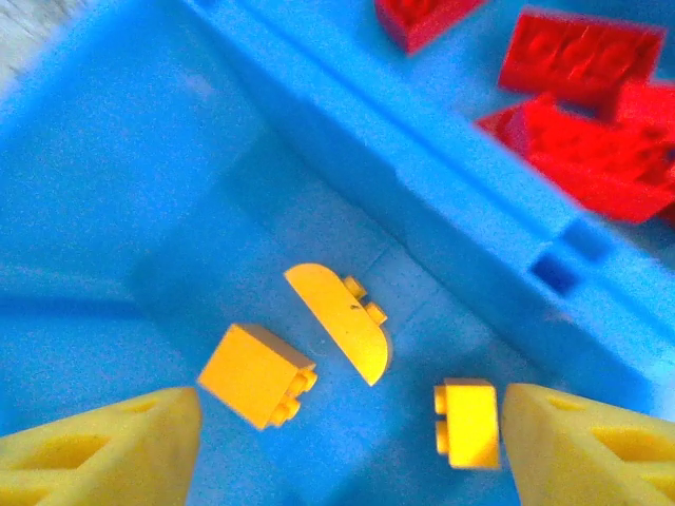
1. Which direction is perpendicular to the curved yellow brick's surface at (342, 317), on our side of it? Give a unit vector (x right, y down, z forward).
x=-0.20, y=-0.20, z=-0.96
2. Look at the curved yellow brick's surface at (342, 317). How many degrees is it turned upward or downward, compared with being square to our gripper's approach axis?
37° up
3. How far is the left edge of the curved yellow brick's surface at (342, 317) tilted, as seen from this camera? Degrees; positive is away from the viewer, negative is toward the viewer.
11
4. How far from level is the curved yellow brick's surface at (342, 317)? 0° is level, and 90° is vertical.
2°
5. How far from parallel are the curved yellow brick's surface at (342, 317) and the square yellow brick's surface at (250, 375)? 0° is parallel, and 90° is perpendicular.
1°
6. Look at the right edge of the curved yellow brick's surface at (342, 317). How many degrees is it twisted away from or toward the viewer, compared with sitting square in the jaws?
10° toward
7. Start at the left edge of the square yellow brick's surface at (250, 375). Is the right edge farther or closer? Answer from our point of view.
closer
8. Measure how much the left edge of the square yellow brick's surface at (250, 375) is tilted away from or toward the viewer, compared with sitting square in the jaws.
10° away
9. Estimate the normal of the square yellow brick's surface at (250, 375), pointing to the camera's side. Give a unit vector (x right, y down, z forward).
x=-0.19, y=-0.18, z=-0.96
